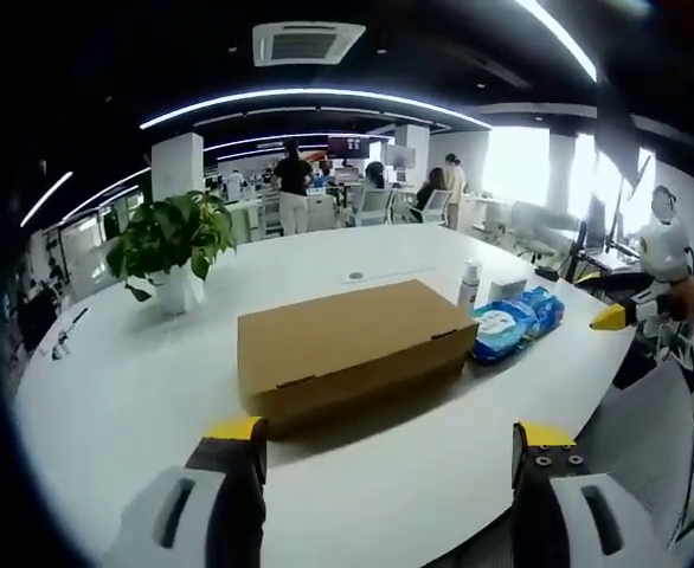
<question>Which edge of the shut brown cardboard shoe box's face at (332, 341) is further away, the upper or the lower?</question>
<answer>the upper edge</answer>
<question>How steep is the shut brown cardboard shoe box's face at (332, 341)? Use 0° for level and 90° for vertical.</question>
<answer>1°</answer>
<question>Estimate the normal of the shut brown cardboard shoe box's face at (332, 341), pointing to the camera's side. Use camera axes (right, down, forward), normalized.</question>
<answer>x=-0.04, y=-0.90, z=-0.43</answer>
